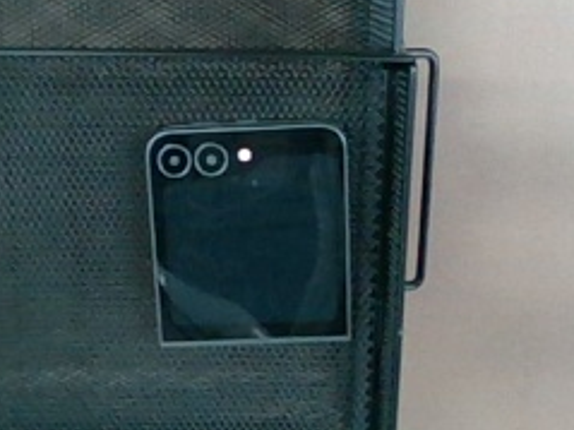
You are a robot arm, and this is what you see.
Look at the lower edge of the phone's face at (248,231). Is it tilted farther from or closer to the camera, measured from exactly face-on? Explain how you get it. Normal (right, down, forward): (0.02, 0.26, -0.97)
Result: farther
